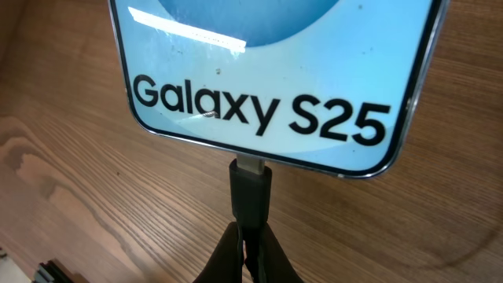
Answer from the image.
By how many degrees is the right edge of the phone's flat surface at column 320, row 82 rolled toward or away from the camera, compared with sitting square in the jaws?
18° toward the camera
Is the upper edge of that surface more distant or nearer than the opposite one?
nearer
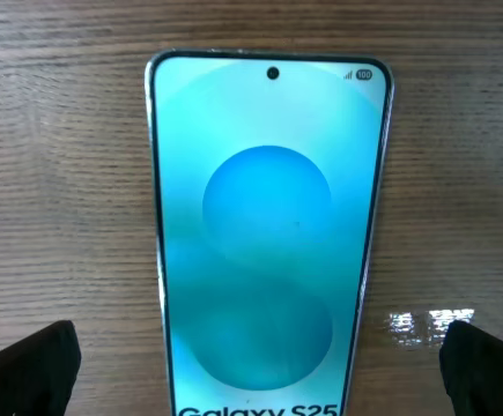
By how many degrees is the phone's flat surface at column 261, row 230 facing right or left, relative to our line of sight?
5° right
